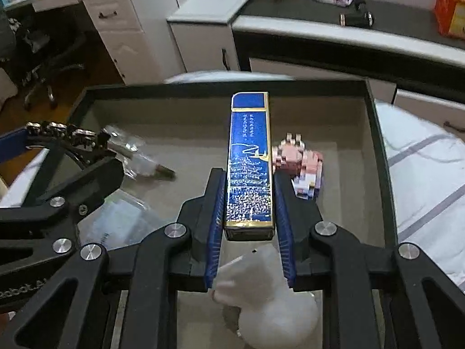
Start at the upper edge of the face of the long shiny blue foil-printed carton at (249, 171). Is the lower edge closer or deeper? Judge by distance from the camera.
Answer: closer
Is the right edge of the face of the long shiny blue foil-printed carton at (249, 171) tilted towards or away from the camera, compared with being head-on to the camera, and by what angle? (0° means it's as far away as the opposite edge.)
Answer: towards by 2°
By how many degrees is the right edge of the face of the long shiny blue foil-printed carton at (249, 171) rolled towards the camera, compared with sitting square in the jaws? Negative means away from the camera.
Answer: 2
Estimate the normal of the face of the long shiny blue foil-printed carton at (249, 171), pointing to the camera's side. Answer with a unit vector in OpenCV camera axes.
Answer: x=-0.08, y=-0.47, z=-0.88
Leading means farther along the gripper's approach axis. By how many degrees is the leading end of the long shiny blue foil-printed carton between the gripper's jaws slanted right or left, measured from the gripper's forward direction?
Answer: 0°
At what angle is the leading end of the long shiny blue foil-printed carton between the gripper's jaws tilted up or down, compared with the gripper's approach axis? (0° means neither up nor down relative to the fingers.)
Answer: up by 33°
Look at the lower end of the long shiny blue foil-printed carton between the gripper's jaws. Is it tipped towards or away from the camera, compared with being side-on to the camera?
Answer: towards
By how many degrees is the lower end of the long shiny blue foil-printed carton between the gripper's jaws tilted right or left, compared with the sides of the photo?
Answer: 0°
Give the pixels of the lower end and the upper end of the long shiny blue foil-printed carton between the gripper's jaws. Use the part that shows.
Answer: (249, 241) and (249, 92)
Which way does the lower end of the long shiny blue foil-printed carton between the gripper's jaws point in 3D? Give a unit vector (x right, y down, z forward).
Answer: x=-0.03, y=0.88, z=-0.47
